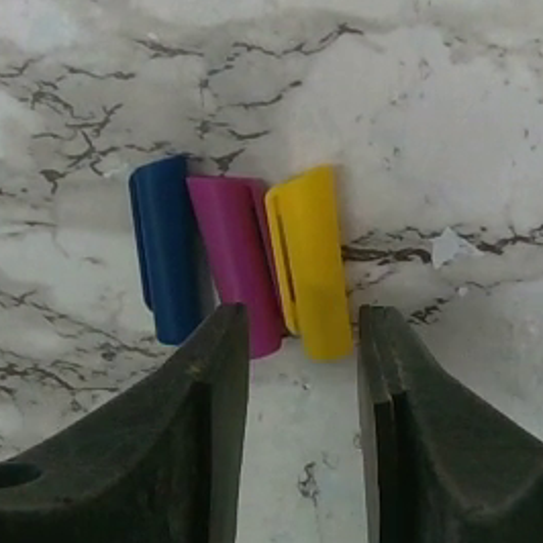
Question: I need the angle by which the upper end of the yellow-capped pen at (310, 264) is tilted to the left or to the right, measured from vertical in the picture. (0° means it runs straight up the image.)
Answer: 6° left

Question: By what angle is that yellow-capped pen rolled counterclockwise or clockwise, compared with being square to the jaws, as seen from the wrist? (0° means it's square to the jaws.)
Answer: 6° CCW

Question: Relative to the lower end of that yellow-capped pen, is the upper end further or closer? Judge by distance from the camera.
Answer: closer

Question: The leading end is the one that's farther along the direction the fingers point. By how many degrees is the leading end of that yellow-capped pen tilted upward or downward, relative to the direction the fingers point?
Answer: 52° up

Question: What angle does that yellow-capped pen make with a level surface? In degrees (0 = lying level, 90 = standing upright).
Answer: 3°

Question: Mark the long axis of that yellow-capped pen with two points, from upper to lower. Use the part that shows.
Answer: (300, 168) and (320, 361)

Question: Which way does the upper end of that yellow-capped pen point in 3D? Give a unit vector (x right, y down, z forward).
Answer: [-0.11, -0.96, -0.27]

